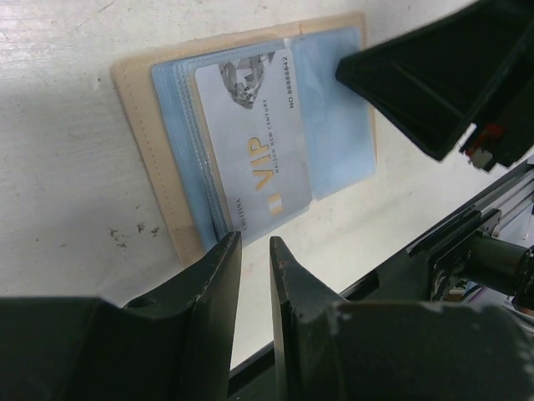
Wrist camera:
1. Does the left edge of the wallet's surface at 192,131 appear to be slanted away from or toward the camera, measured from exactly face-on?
Toward
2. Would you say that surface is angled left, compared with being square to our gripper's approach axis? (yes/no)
No
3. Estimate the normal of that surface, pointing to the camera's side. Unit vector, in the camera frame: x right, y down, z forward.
x=0.49, y=0.25, z=-0.83
